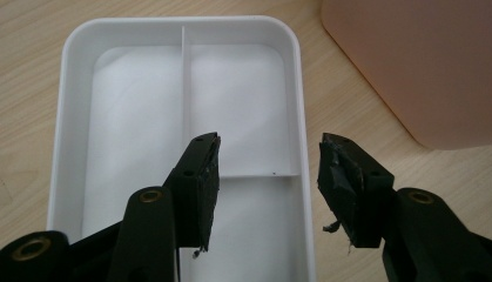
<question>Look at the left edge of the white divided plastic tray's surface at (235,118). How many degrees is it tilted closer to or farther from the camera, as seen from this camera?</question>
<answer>2 degrees farther from the camera</answer>
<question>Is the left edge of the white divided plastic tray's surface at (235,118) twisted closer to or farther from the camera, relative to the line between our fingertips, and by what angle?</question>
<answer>1 degree closer to the camera</answer>
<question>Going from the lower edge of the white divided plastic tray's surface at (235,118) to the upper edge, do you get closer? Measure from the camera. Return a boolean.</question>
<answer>False</answer>
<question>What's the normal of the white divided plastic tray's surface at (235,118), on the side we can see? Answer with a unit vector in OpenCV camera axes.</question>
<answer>x=0.01, y=-0.17, z=-0.99</answer>
